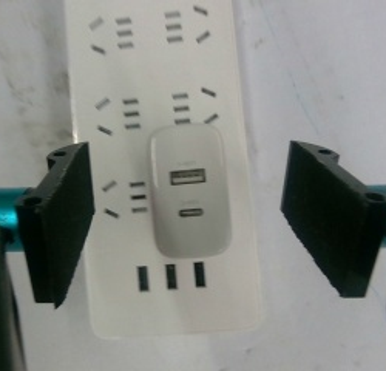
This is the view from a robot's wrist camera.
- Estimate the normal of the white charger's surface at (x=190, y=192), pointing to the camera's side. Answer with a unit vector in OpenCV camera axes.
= x=0.01, y=-0.03, z=-1.00
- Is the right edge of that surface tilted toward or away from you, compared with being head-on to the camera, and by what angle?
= 0 degrees.
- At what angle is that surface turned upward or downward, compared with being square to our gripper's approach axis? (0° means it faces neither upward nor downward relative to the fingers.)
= Upward by 20 degrees.
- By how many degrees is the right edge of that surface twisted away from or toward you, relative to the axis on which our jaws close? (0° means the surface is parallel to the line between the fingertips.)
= Toward me by 5 degrees.
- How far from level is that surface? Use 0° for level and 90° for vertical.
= 0 degrees.
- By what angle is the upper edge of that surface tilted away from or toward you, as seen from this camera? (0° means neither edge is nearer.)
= Away from me by 1 degree.
